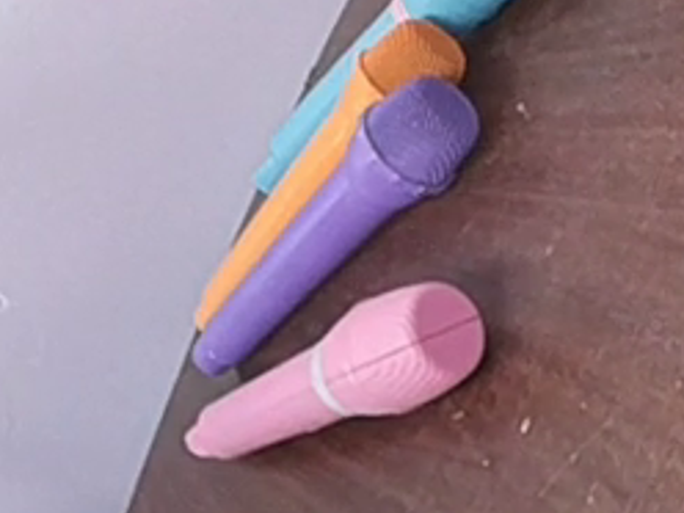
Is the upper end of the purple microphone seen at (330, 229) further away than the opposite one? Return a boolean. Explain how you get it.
Ends: upper (462, 92); lower (203, 371)
Axis, lower to upper (right, down, forward): (0.50, -0.52, -0.70)
Result: false

